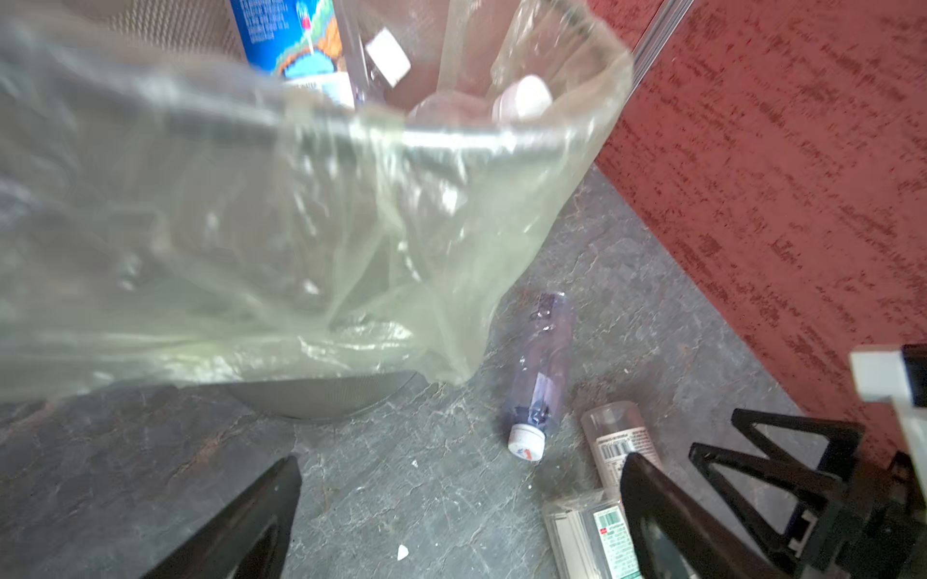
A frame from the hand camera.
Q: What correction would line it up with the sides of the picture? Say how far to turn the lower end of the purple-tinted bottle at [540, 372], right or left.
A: Turn it right by 12 degrees.
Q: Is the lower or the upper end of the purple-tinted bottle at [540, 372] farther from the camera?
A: The upper end.
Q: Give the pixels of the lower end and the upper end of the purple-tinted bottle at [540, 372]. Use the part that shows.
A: [522, 458] and [557, 292]
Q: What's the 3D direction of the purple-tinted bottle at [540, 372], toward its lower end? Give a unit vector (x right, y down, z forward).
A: x=-0.34, y=0.74, z=-0.58
